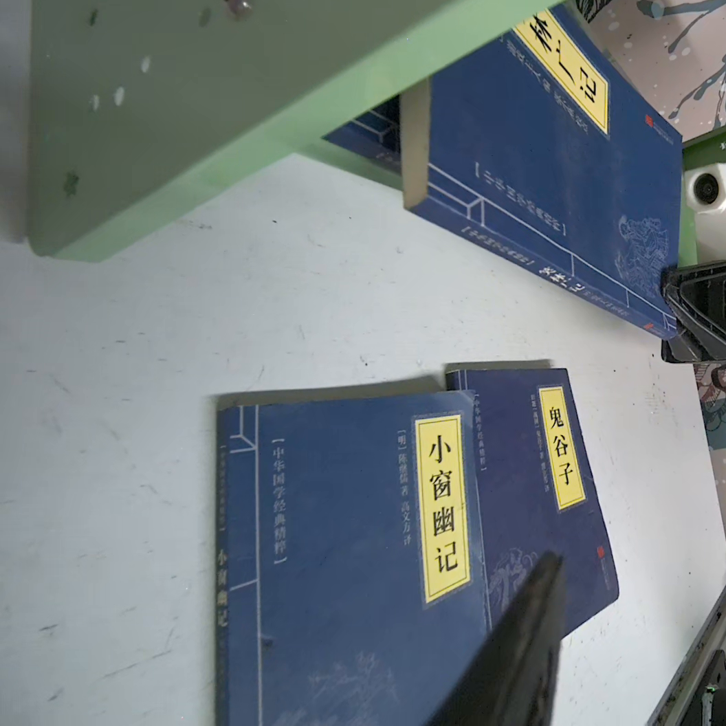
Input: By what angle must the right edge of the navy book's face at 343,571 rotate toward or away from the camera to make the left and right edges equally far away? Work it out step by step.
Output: Normal (right, down, forward): (0.55, -0.18, -0.81)
Result: turn it toward the camera by 33°
